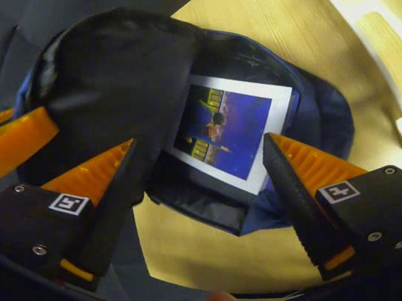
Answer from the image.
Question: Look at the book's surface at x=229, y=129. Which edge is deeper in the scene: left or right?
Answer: the left edge

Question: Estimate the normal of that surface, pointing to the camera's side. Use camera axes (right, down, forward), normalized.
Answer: [-0.65, 0.02, -0.76]

